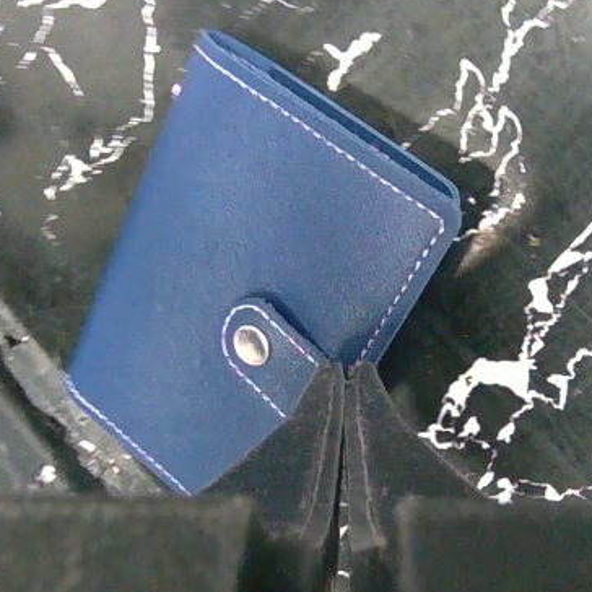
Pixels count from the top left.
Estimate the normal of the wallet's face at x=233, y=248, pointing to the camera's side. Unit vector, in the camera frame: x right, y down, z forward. [-0.48, 0.19, -0.86]
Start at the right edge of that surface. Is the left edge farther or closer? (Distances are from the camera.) farther
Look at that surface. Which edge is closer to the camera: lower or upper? the upper edge
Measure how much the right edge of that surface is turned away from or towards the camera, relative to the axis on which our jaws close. towards the camera by 25 degrees
